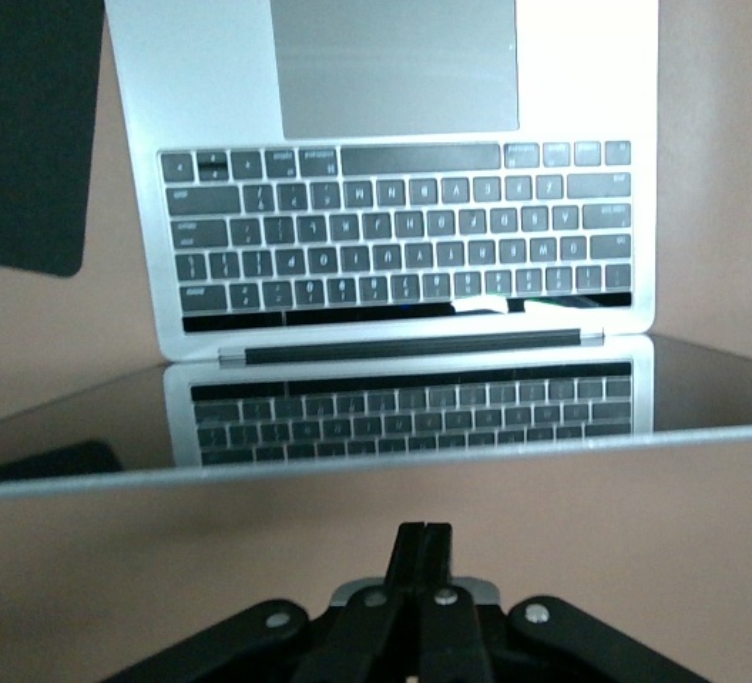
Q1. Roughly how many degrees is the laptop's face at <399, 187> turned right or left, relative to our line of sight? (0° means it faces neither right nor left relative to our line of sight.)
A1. 0°

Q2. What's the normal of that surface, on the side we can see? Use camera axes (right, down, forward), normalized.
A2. x=-0.05, y=0.16, z=-0.99

